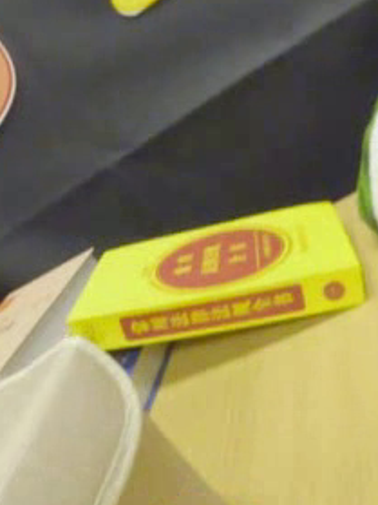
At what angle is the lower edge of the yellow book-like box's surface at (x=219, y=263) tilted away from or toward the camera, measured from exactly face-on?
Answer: Toward by 62°.
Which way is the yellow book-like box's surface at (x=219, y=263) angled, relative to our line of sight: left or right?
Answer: Left.
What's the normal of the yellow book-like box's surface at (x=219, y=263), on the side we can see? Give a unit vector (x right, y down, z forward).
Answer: (-0.28, -0.86, -0.42)
